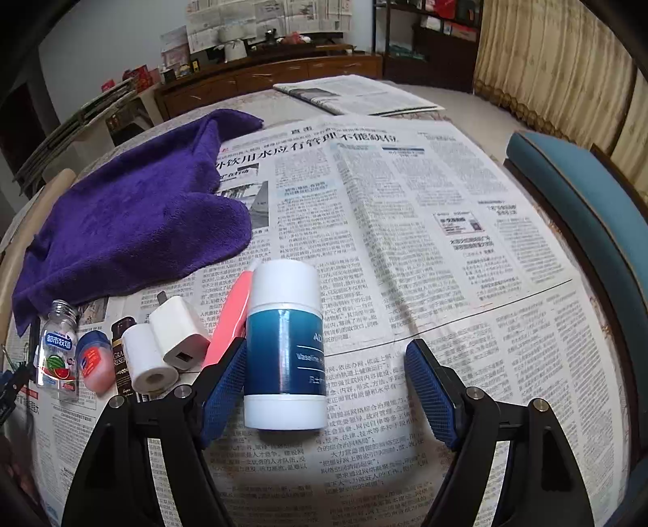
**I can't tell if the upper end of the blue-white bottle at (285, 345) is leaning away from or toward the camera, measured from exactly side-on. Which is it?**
Away from the camera.

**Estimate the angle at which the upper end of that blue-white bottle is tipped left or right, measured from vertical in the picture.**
2° left.

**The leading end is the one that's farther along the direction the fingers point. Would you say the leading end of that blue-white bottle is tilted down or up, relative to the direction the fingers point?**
Up.

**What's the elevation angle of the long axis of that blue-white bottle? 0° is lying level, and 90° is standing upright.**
4°.

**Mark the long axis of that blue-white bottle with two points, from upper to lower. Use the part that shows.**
(285, 259) and (289, 429)

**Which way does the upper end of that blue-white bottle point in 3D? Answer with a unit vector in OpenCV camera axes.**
(-0.07, -0.85, 0.52)

